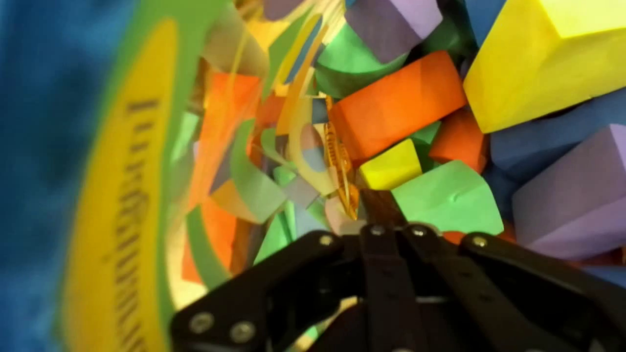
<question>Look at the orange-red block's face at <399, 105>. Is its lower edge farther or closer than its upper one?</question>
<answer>closer</answer>
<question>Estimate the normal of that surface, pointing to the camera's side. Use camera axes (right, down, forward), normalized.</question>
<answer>(0.01, -0.08, -1.00)</answer>
